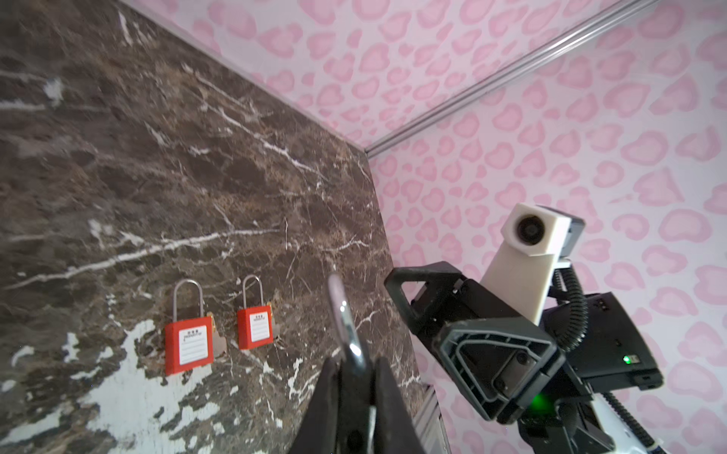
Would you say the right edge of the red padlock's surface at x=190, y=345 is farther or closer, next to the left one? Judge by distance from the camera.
Farther
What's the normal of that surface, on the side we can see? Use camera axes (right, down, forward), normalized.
x=0.83, y=-0.31, z=-0.47
